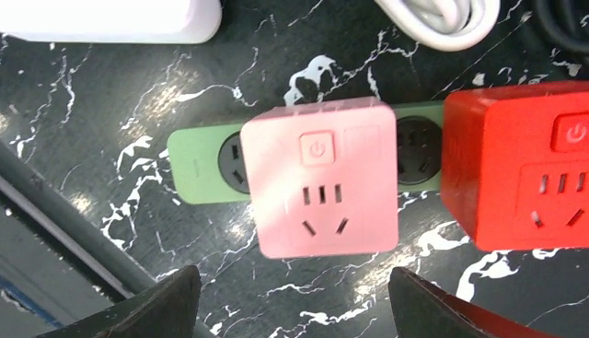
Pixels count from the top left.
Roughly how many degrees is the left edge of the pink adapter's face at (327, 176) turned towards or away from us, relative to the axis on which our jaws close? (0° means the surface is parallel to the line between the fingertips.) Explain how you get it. Normal (right, down, forward): x=-0.12, y=0.24, z=-0.96
Line between the fingertips: x=1.00, y=-0.01, z=-0.01
Result: Away from us by 6°.
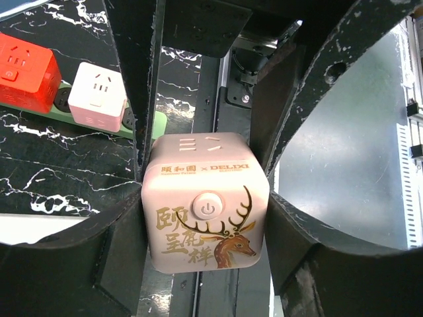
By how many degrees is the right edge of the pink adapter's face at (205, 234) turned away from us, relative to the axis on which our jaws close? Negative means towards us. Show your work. Normal (right, down, forward): x=0.09, y=0.42, z=-0.90
Line between the fingertips: x=1.00, y=0.01, z=0.00
Result: 6
